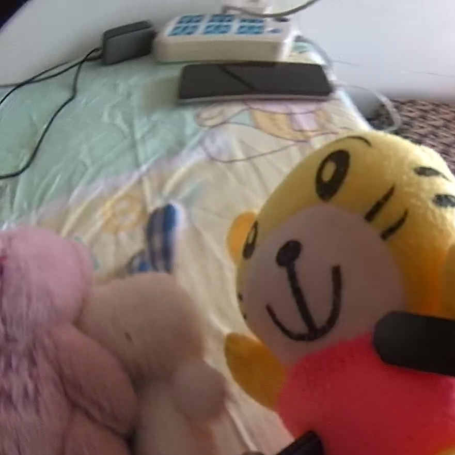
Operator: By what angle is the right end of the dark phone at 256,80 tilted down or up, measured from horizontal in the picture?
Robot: 1 degree down
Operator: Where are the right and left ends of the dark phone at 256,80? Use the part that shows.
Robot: 333,84 and 179,83
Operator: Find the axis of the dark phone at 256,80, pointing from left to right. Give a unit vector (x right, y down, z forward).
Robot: x=1.00, y=-0.02, z=-0.03
